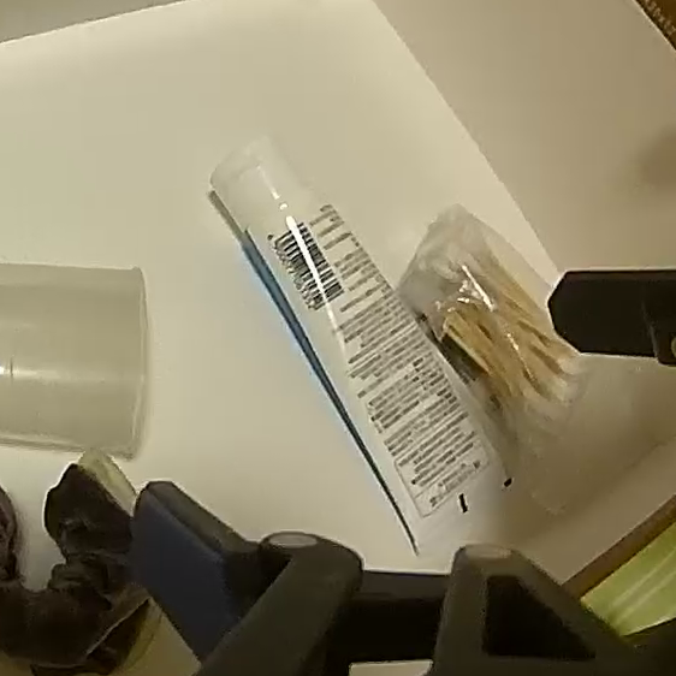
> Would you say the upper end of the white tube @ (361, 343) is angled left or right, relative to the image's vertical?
Left.
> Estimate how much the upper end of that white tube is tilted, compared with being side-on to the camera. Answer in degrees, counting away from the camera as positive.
-3
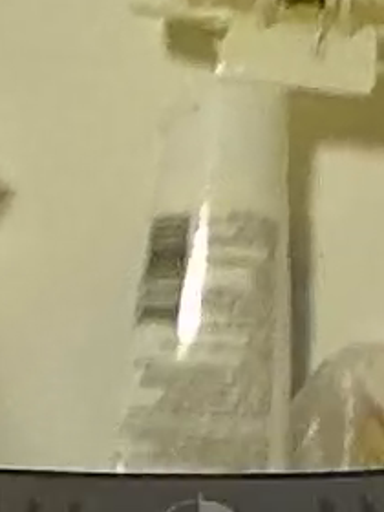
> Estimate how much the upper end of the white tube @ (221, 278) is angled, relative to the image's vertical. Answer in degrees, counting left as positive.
-4
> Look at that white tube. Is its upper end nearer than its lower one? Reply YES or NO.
NO
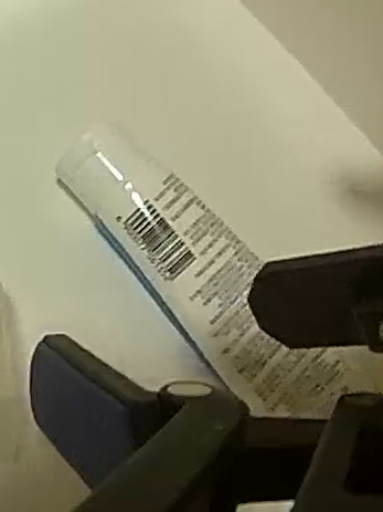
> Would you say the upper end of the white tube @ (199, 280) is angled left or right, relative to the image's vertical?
Left.
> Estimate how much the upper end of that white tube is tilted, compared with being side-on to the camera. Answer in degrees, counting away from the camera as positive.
-2
